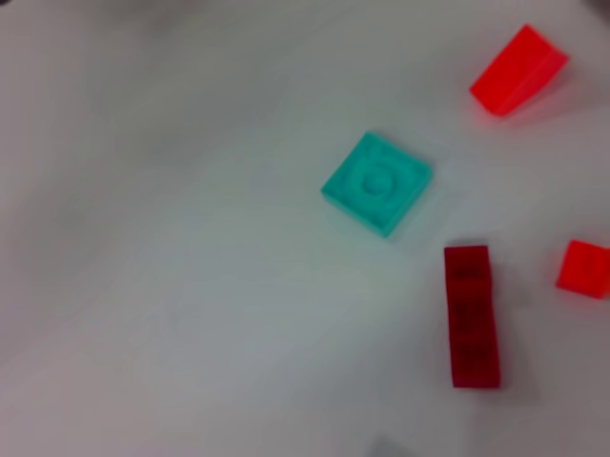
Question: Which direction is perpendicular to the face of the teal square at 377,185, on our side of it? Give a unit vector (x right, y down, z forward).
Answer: x=-0.22, y=-0.31, z=-0.93

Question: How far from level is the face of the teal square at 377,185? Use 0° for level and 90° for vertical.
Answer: 2 degrees

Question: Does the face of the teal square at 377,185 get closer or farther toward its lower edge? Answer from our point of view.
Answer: Closer

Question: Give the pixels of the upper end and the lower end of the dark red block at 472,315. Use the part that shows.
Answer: 468,245 and 477,388

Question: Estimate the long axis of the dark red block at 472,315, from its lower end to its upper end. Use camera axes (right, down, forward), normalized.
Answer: x=0.03, y=-0.95, z=0.32

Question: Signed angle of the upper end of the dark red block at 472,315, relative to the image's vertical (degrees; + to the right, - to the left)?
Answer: -4

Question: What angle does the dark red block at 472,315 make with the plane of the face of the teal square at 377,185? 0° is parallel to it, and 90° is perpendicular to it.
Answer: 1 degree

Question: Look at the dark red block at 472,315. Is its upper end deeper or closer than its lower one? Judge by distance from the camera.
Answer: Deeper

